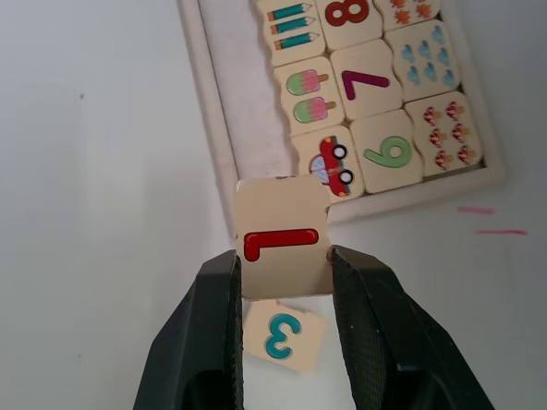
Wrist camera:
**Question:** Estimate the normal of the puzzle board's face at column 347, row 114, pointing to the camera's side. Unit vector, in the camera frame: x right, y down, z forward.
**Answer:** x=-0.04, y=-0.12, z=-0.99

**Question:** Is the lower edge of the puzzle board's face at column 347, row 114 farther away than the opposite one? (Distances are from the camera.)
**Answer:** No

